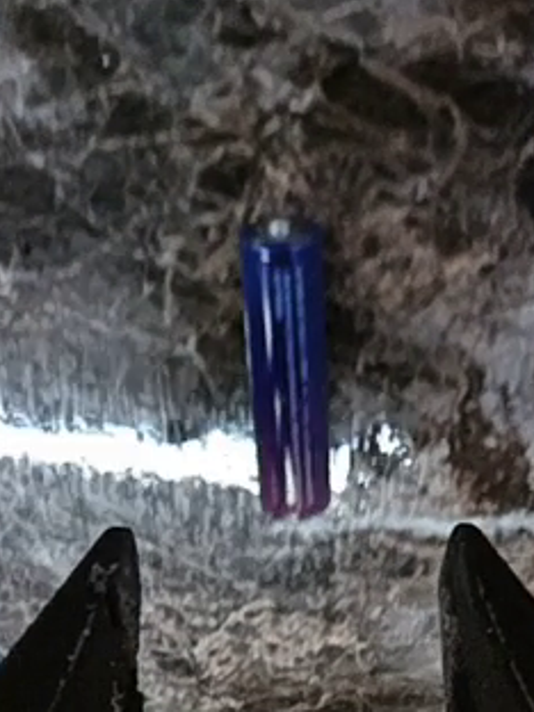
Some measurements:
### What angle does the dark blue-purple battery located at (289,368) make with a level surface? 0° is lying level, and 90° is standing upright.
3 degrees

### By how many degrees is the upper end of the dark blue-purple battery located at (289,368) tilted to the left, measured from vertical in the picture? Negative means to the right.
2

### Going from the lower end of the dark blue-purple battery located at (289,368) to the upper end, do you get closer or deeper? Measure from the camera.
Closer

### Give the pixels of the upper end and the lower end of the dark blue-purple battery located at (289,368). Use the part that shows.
(282,220) and (295,517)

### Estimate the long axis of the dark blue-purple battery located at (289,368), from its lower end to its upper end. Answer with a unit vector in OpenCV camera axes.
(-0.05, -0.85, -0.53)

